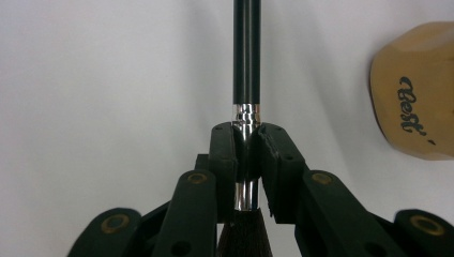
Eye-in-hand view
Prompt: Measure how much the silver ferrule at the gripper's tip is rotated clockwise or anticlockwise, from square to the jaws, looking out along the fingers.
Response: 3 deg anticlockwise

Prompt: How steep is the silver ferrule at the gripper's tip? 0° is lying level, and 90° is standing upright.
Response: 0 deg

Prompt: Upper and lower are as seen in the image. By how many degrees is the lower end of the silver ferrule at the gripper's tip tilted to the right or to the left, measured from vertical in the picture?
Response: 2 deg to the right

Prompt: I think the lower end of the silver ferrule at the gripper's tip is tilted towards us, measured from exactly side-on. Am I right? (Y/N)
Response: N

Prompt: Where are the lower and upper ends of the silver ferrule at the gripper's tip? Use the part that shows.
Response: (248, 210) and (243, 104)

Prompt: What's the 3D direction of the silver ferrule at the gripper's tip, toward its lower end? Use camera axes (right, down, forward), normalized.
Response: x=0.05, y=1.00, z=0.07

